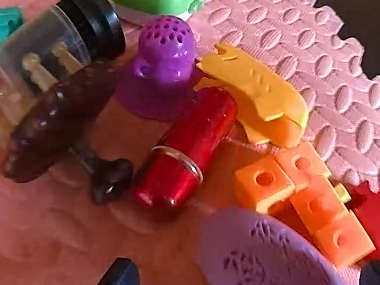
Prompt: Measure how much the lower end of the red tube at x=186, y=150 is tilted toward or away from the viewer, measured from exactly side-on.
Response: Toward by 29°

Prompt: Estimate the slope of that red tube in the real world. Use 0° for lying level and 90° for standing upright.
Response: 2°

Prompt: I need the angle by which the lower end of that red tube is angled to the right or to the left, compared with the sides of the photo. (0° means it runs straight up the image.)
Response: Left by 32°

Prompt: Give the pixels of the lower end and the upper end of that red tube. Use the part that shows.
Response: x=150, y=211 and x=225, y=89

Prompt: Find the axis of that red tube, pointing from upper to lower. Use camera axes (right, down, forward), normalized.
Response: x=-0.46, y=0.74, z=-0.49

